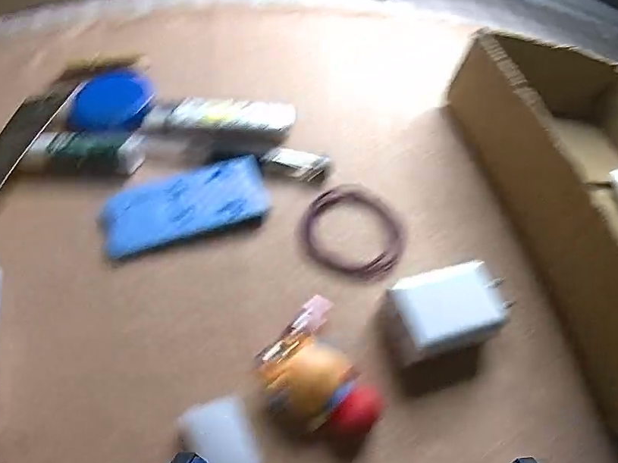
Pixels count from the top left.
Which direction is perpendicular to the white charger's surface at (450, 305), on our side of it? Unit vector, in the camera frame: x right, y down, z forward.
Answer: [0.13, -0.59, -0.80]
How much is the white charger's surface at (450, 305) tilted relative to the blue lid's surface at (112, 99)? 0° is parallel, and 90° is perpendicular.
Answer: 3 degrees.
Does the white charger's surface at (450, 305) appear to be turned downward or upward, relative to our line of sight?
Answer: Upward.
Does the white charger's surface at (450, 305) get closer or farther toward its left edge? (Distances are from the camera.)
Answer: Closer.
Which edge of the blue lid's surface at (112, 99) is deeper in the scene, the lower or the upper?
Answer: The upper edge.
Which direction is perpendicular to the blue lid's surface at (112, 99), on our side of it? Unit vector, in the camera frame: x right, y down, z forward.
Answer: [0.19, -0.57, -0.80]
